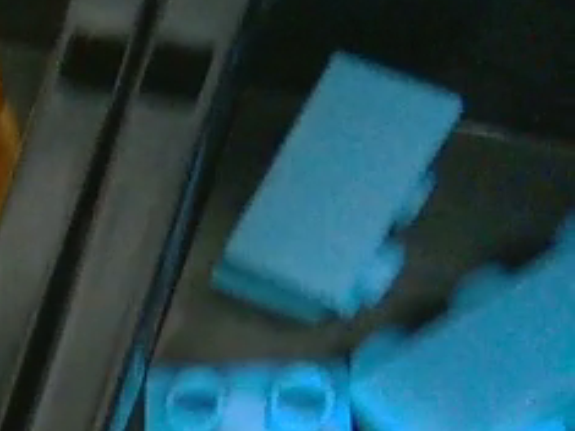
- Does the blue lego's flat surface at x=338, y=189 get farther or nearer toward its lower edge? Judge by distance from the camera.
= nearer
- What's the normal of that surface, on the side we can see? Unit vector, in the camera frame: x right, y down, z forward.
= x=0.13, y=-0.19, z=-0.97
